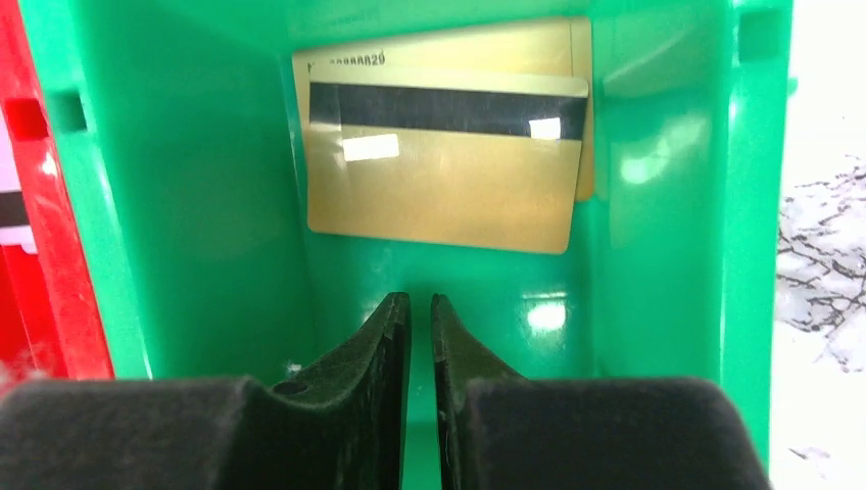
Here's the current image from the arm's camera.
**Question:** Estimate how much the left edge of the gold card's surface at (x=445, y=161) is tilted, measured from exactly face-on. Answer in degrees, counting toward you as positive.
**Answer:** -5

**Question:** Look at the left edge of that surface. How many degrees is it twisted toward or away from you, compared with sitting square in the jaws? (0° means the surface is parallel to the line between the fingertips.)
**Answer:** 6 degrees away

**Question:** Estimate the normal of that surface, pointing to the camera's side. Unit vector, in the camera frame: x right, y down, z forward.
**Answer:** [-0.11, 0.22, -0.97]

